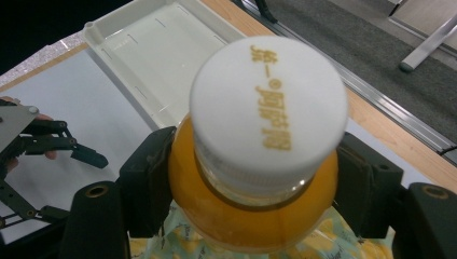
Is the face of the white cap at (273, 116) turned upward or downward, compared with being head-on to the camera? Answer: Up
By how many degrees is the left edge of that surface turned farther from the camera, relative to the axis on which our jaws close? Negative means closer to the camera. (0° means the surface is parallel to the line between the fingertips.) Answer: 0
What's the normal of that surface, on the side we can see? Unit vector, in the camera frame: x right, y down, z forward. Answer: x=0.02, y=-0.39, z=-0.92
